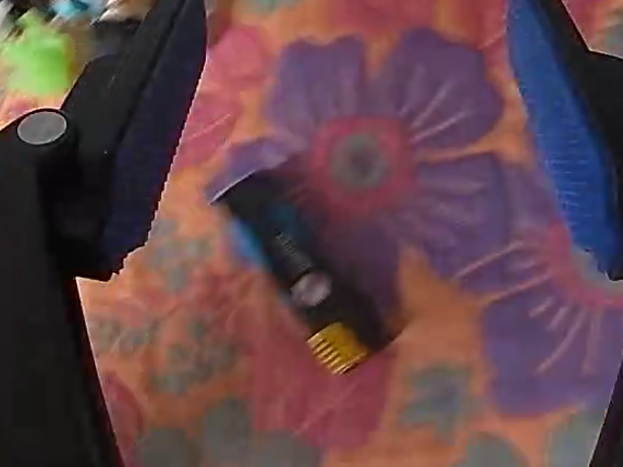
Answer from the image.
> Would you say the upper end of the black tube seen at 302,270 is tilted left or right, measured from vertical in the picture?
left
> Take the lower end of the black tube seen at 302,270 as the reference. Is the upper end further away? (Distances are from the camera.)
yes
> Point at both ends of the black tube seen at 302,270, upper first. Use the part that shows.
242,177 and 365,359
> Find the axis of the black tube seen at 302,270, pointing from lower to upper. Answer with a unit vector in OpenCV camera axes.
[-0.50, -0.80, 0.34]
